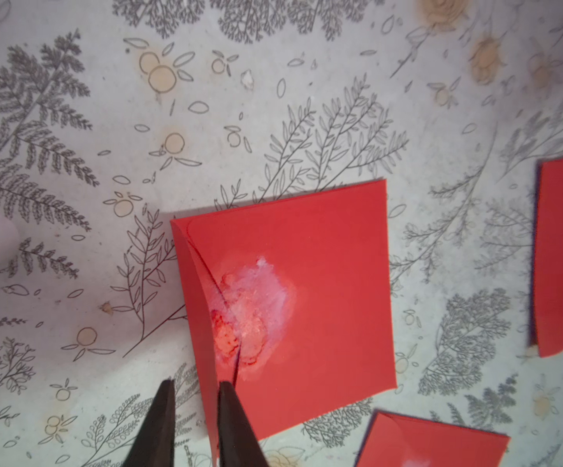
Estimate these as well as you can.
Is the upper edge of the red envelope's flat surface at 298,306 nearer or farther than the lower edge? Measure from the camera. Nearer.
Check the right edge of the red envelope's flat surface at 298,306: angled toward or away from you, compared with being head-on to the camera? Away.
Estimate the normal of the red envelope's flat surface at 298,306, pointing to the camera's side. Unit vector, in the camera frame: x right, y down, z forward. x=0.46, y=0.11, z=-0.88
